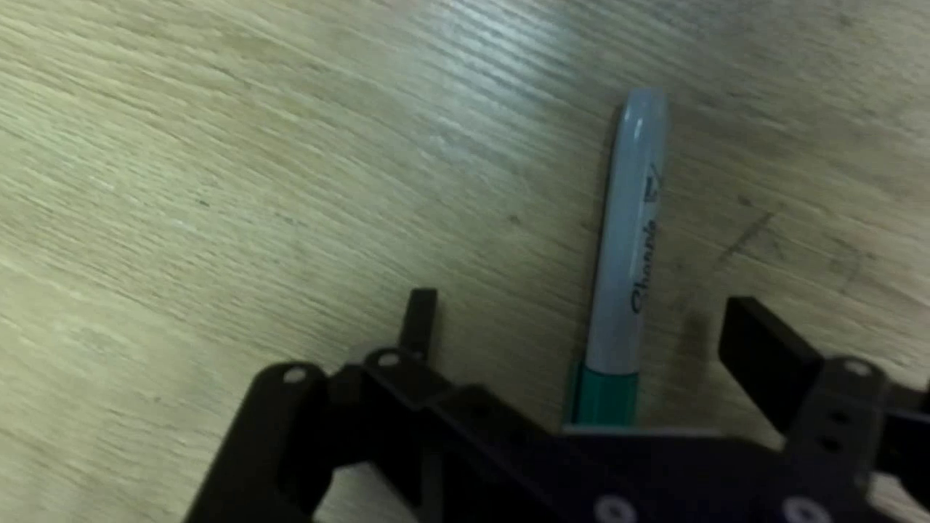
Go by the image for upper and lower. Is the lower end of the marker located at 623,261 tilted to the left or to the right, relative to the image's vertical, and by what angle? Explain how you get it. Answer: Ends: lower 600,430; upper 647,88
Result: To the left by 8°.
